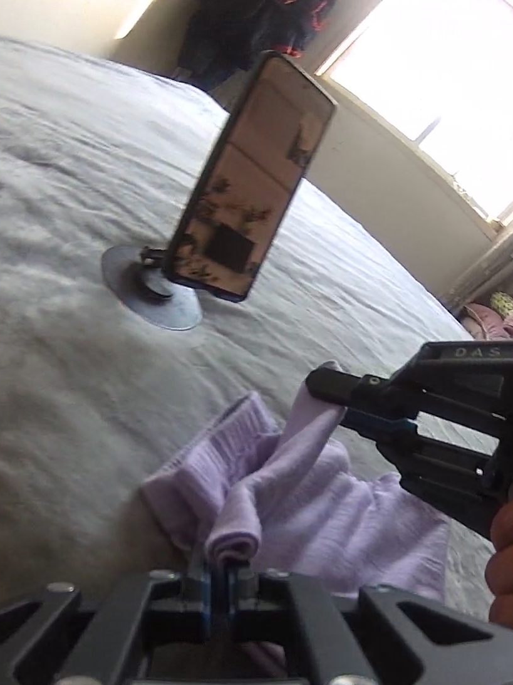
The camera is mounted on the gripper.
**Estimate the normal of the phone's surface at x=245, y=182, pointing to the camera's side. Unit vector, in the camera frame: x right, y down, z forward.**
(0.66, 0.42, -0.63)

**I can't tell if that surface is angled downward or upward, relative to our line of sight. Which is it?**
down

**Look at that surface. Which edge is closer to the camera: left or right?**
left

